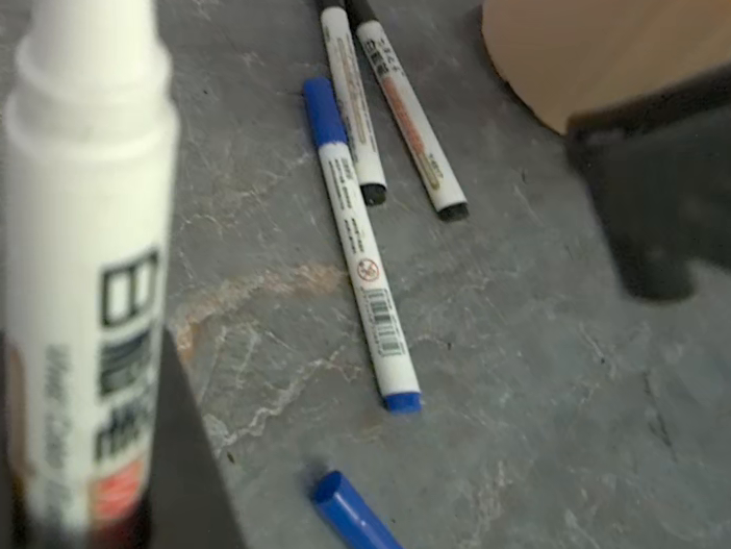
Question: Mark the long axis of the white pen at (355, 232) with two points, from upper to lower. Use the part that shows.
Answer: (312, 78) and (405, 412)

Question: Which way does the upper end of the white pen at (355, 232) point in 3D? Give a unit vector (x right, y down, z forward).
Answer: (-0.21, -0.94, 0.27)

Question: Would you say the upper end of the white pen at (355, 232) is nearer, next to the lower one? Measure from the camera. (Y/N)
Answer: N

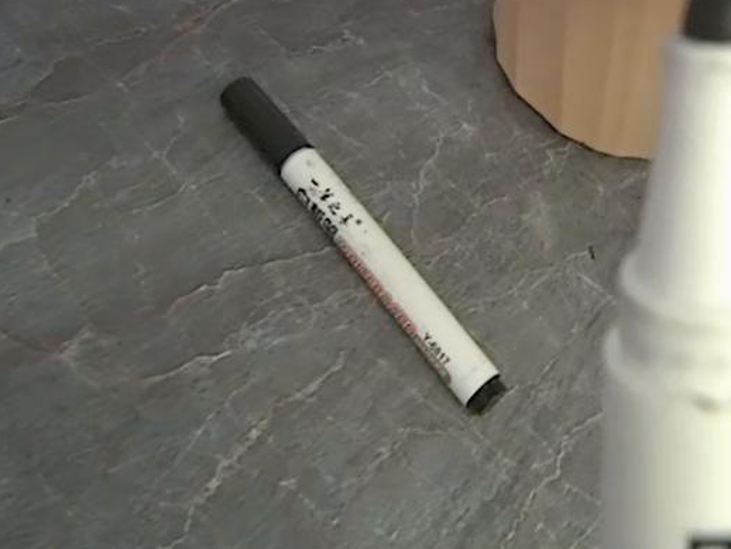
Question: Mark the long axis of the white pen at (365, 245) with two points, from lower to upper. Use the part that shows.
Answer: (493, 402) and (232, 82)

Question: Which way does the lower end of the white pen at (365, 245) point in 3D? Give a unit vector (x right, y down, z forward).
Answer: (0.61, 0.72, -0.32)

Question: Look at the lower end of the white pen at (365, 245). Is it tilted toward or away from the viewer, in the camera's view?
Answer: Toward

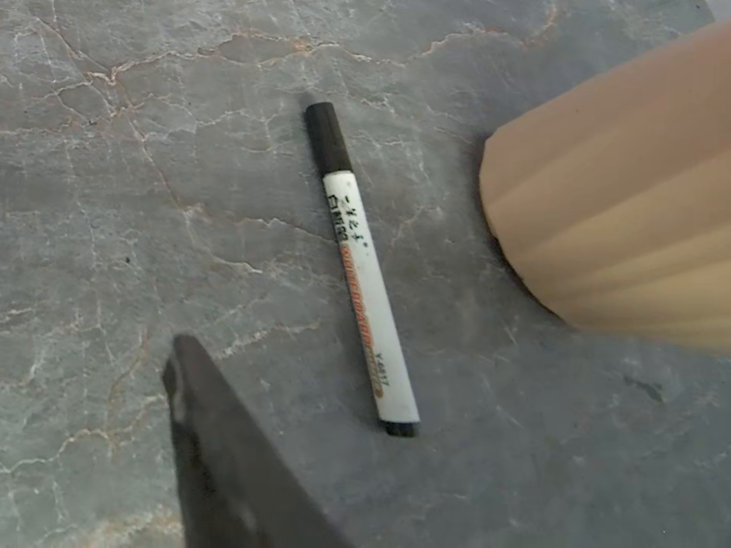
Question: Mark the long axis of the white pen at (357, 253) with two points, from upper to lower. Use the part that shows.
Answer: (317, 103) and (405, 436)

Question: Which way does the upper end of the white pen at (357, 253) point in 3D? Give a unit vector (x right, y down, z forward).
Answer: (-0.17, -0.98, 0.06)

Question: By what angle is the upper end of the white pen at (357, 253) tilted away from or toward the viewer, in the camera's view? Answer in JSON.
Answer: {"direction": "away", "degrees": 5}

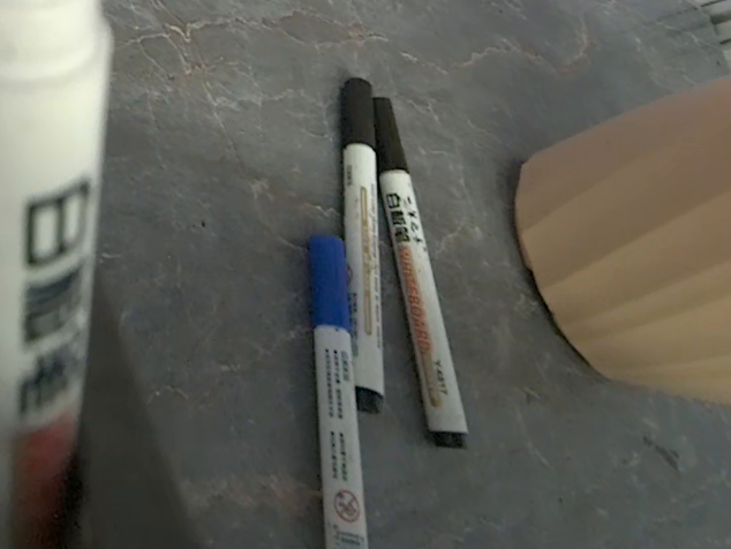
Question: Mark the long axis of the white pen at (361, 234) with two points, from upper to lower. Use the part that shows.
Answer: (353, 77) and (370, 411)

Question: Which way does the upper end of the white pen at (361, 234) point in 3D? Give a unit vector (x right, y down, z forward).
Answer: (0.04, -0.93, 0.37)

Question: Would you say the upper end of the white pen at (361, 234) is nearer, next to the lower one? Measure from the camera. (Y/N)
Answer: N

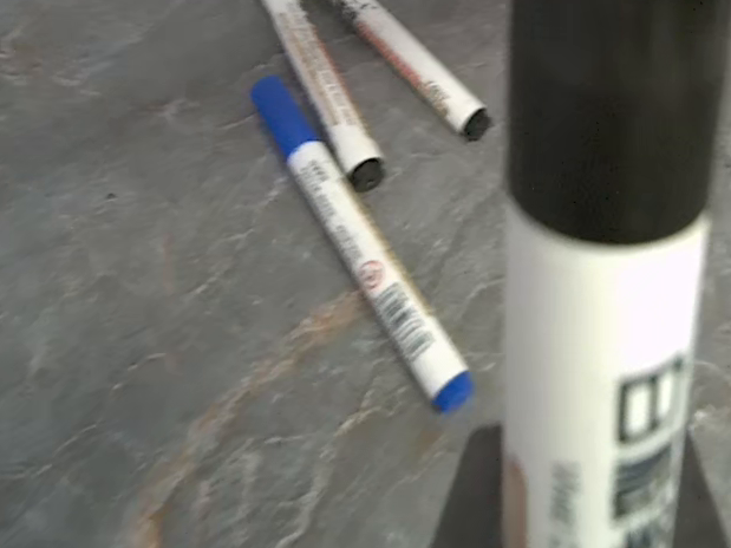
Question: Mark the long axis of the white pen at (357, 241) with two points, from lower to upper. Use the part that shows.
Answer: (460, 405) and (258, 81)

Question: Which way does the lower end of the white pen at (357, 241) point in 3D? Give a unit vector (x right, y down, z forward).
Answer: (0.52, 0.76, -0.38)

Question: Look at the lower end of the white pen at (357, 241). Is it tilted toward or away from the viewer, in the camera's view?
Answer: Toward

